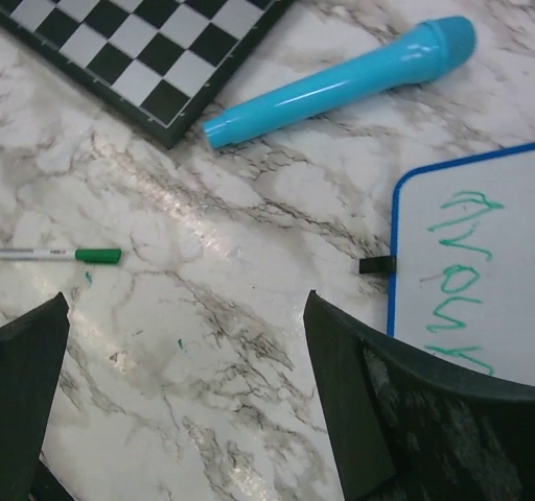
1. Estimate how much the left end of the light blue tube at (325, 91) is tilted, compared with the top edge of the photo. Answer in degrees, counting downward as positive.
21
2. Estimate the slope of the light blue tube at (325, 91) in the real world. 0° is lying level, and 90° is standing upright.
4 degrees
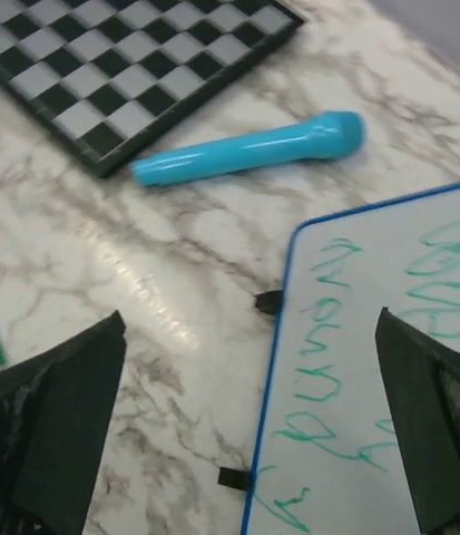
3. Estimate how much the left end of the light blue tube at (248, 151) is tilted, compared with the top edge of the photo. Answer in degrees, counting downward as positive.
11
